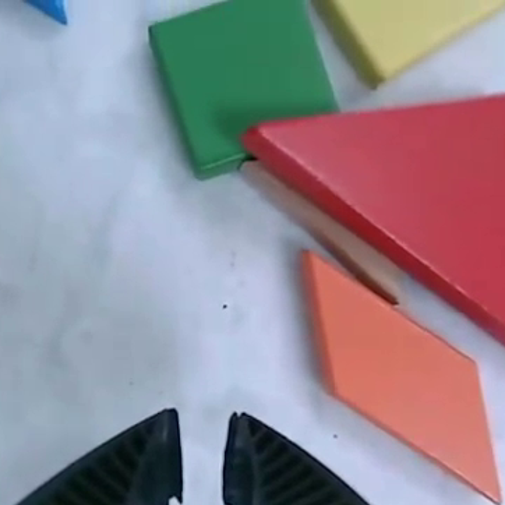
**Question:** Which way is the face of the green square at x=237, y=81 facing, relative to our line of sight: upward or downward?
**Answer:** upward

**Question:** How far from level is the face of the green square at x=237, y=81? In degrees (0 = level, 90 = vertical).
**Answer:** 1°

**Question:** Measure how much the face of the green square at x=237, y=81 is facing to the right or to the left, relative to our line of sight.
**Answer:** 6° to the right

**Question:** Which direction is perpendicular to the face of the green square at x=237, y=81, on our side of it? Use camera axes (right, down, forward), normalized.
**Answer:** x=0.12, y=-0.12, z=-0.98

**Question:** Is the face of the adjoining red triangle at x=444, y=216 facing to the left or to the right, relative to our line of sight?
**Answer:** to the right

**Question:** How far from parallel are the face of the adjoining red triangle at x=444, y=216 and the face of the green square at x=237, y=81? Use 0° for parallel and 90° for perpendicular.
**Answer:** 11°

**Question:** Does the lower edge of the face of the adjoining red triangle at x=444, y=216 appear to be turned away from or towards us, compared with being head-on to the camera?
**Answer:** towards us

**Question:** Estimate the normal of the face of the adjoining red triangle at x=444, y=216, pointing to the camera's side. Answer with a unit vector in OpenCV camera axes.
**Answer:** x=0.31, y=-0.15, z=-0.94

